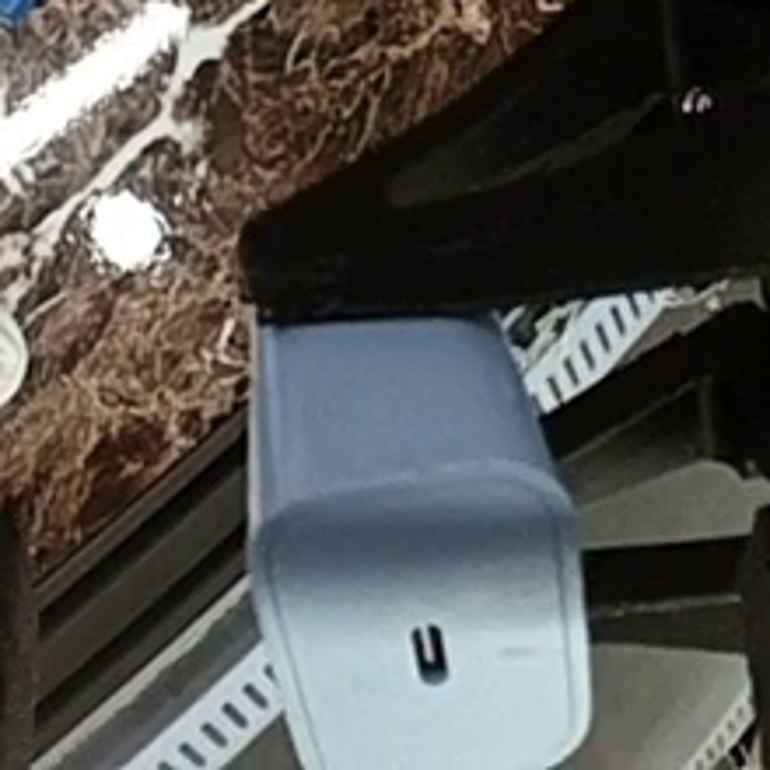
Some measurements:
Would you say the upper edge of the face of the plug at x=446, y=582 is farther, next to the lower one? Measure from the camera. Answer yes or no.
No
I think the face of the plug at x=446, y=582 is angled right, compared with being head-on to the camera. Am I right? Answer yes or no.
Yes
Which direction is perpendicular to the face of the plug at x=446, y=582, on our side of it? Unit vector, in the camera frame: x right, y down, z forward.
x=0.10, y=0.54, z=-0.83
